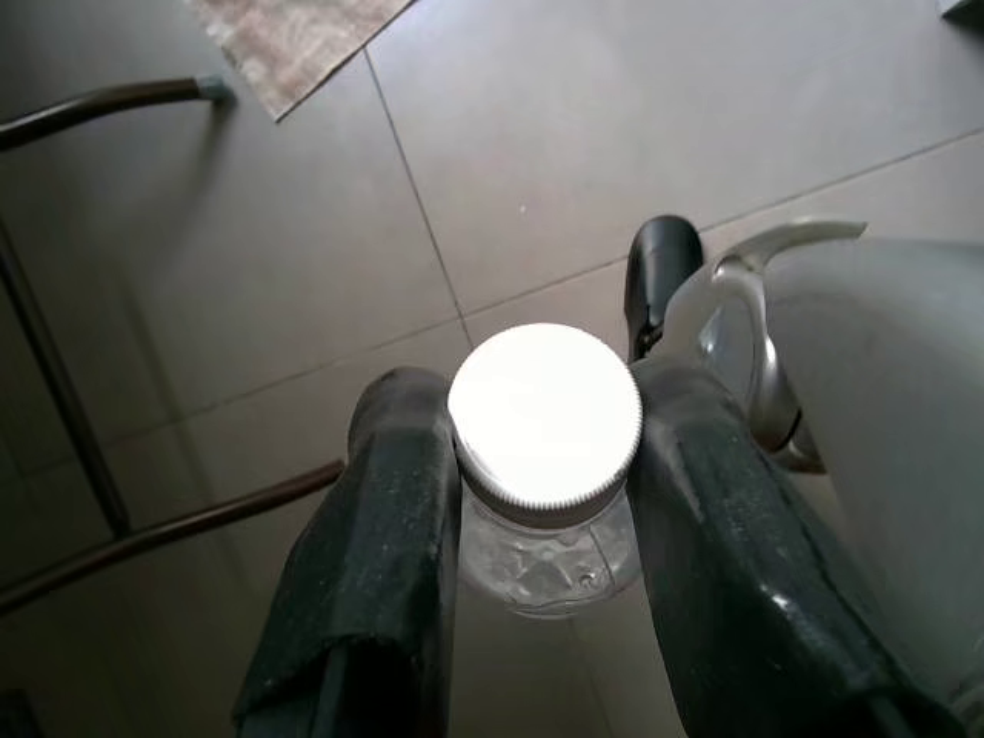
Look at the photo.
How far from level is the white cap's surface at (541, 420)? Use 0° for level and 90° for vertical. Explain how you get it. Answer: Normal (right, down, forward): [-0.09, -0.46, -0.88]
Up: [-0.14, 0.19, -0.97]
Result: 38°
